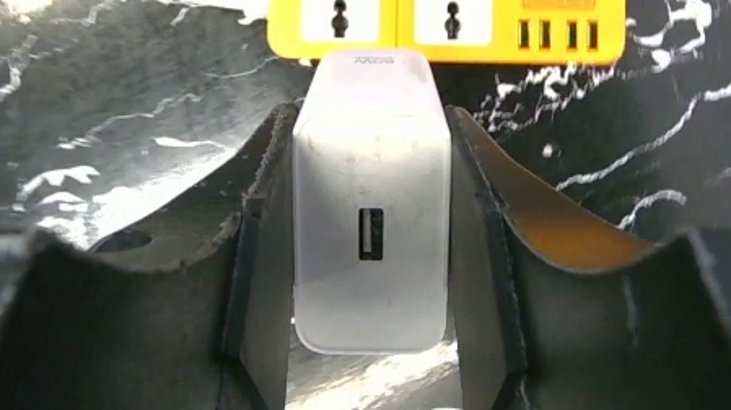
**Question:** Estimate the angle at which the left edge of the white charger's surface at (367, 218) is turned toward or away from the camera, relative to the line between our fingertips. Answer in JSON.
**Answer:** {"direction": "away", "degrees": 2}

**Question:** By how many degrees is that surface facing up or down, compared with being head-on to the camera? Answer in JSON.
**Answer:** {"direction": "down", "degrees": 23}

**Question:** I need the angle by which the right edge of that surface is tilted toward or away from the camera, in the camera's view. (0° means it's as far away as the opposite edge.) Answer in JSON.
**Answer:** {"direction": "toward", "degrees": 3}

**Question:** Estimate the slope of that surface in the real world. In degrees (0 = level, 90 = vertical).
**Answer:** 10°

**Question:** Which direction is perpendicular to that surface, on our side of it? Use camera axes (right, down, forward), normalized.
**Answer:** (-0.06, 0.37, -0.93)

